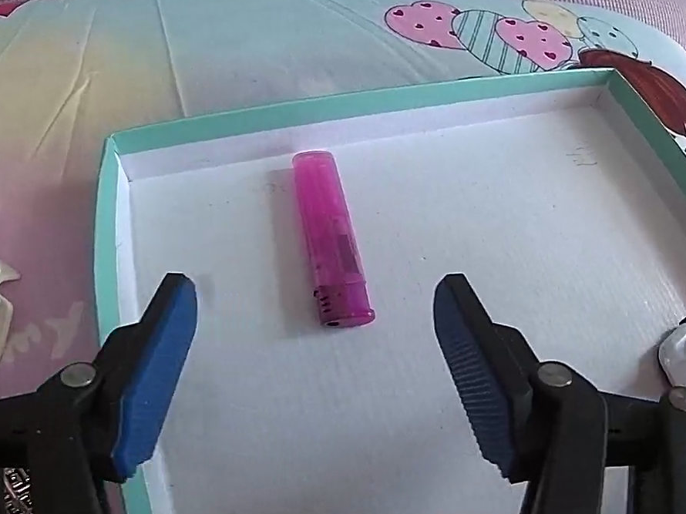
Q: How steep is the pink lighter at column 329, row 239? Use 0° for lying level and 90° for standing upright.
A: 1 degree.
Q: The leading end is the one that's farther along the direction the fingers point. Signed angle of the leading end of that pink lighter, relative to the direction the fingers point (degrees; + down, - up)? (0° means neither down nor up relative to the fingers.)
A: -35
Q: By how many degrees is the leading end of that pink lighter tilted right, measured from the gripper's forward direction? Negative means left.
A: -10
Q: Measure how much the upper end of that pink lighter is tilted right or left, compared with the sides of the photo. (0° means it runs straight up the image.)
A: 11 degrees left.
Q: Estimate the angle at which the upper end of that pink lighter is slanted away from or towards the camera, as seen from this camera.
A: 31 degrees away from the camera.
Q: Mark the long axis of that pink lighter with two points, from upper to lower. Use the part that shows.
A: column 311, row 150 and column 347, row 329
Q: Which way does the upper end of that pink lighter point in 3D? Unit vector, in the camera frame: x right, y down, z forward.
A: x=-0.19, y=-0.87, z=0.46
